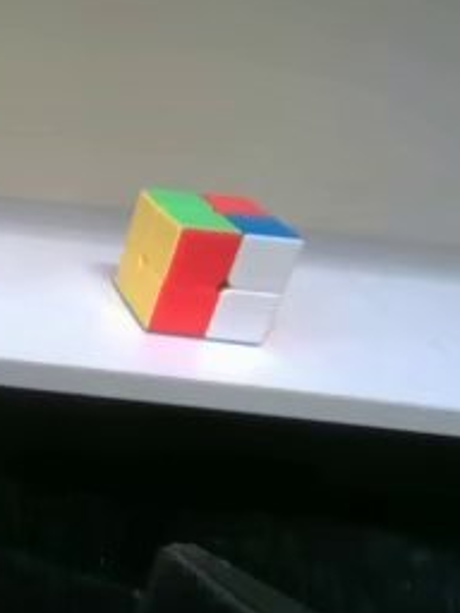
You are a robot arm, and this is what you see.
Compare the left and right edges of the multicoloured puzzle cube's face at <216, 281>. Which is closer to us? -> the left edge
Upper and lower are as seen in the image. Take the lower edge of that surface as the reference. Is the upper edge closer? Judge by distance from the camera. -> yes
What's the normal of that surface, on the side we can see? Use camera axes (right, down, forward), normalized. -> x=0.36, y=0.44, z=-0.82
